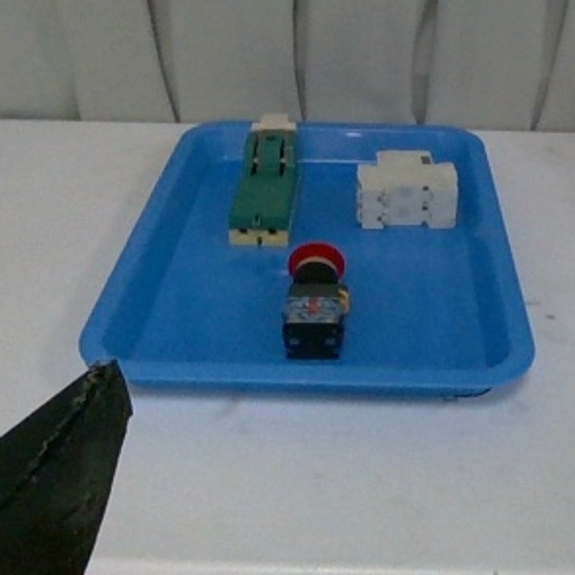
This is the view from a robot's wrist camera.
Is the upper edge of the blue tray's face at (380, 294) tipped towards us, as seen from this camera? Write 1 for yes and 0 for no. 0
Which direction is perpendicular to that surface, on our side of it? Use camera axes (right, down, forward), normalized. x=-0.04, y=-0.79, z=-0.61
